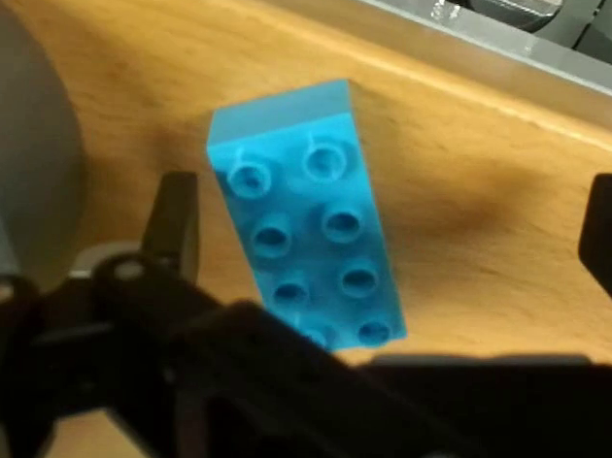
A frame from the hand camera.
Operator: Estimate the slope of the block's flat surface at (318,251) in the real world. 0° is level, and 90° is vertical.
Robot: 5°.
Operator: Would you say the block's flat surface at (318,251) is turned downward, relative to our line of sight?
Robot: Yes.
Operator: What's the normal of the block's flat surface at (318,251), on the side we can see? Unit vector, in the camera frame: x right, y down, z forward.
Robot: x=0.01, y=0.50, z=-0.87
